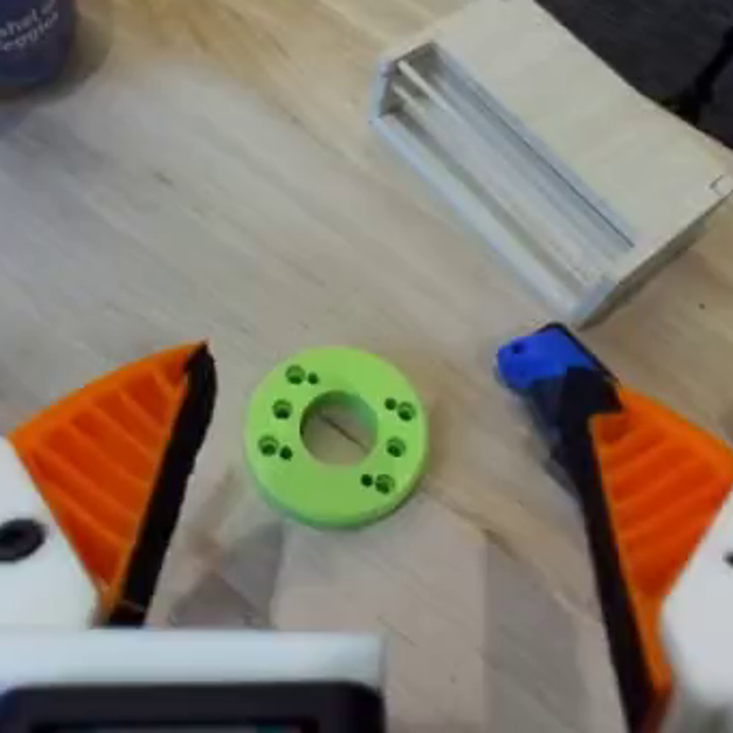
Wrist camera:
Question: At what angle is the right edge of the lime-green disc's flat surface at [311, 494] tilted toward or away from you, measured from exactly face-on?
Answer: 4 degrees away

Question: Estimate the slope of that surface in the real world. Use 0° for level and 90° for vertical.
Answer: 0 degrees

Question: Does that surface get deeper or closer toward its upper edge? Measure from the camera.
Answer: Deeper

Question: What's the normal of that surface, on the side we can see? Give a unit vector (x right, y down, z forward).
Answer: (0.13, -0.39, -0.91)

